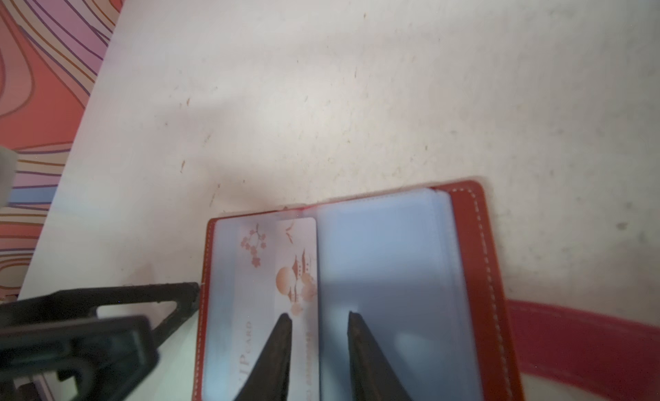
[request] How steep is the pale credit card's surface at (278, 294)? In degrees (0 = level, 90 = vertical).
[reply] 2°
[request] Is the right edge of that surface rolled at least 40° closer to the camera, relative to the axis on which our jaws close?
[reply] no
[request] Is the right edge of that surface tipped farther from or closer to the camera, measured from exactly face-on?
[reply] closer
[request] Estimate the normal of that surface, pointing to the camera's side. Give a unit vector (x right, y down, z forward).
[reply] [-0.43, -0.17, -0.89]
